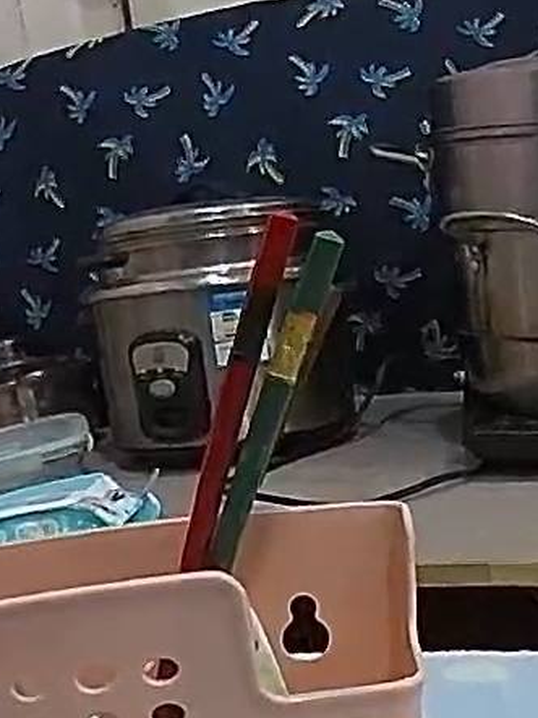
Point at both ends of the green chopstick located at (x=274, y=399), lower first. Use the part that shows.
(x=218, y=570) and (x=334, y=232)
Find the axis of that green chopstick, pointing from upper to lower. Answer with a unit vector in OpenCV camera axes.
(-0.29, 0.93, 0.22)
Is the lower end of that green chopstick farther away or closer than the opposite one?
farther away
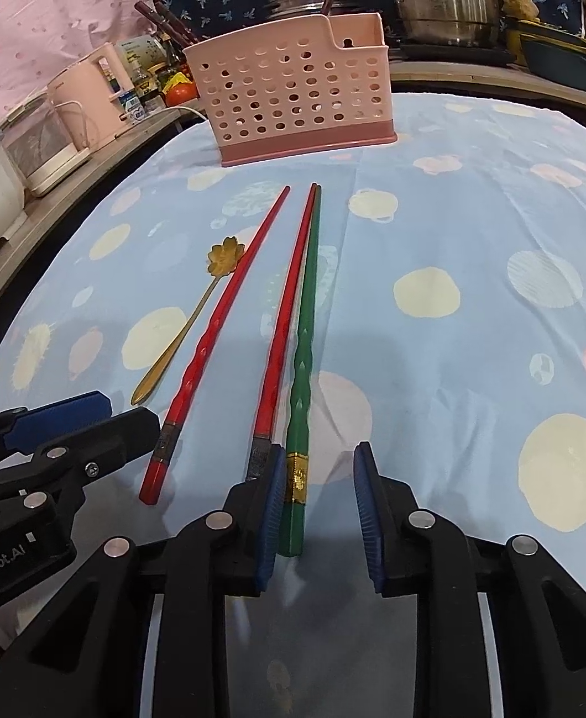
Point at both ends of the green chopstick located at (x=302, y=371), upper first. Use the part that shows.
(x=317, y=186) and (x=291, y=556)
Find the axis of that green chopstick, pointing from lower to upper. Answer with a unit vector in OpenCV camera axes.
(0.08, -0.83, 0.56)
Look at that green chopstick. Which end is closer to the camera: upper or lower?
the lower end
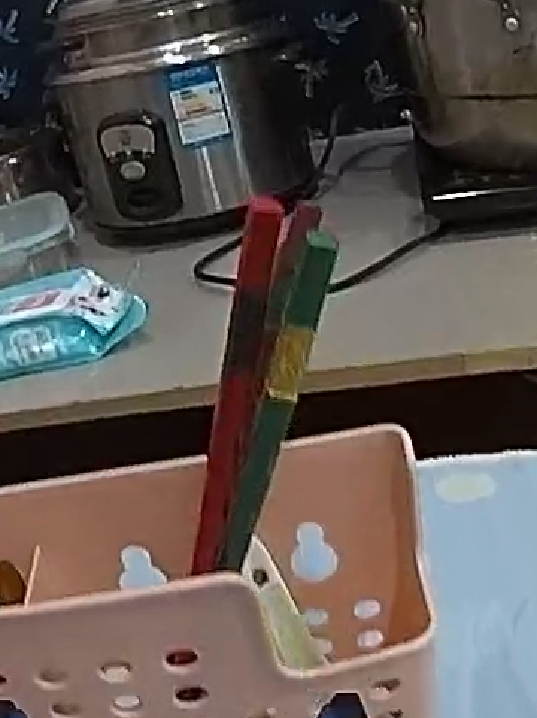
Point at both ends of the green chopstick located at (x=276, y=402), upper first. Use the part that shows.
(x=324, y=231) and (x=227, y=573)
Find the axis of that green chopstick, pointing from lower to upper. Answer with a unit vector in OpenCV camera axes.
(0.23, -0.83, -0.50)
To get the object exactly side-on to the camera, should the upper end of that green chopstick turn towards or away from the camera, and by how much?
turn it 34° away from the camera
